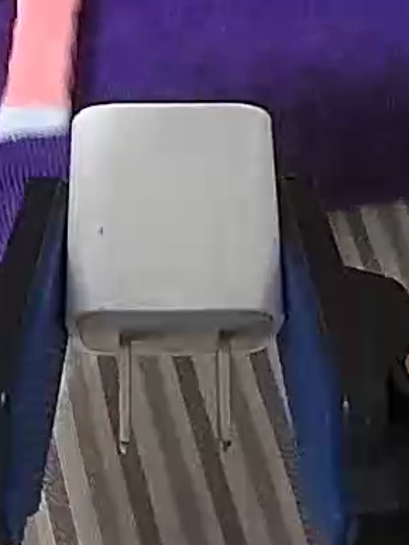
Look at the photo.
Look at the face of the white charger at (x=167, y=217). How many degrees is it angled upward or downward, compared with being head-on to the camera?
Up by 19 deg.

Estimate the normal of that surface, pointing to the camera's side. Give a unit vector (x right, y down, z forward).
x=0.03, y=-0.26, z=-0.97

